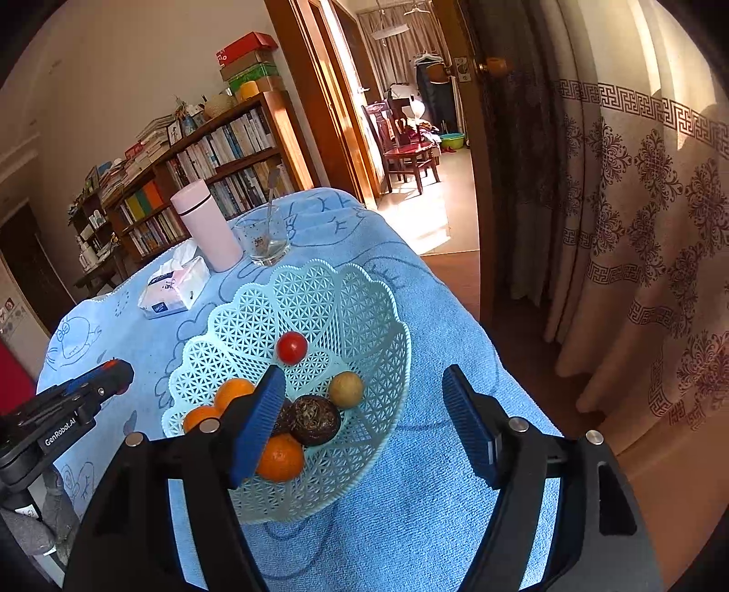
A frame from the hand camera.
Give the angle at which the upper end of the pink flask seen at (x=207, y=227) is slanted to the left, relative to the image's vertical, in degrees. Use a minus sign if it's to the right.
29

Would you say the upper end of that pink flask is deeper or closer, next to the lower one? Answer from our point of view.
Closer

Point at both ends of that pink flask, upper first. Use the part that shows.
(x=186, y=186) and (x=231, y=267)

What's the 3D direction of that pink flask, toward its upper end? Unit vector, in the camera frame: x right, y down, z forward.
[-0.22, -0.70, -0.68]

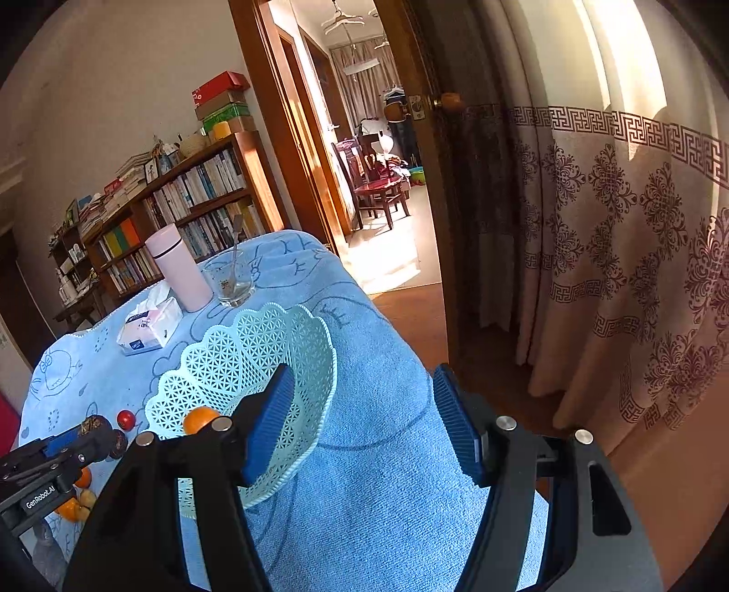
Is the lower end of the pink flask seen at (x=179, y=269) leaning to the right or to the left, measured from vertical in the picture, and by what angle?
To the right by 28°

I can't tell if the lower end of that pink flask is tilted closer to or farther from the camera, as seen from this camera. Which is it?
Farther from the camera

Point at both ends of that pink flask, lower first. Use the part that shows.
(x=201, y=308) and (x=159, y=229)

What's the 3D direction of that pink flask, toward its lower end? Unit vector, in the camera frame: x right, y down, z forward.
[0.18, 0.79, 0.59]

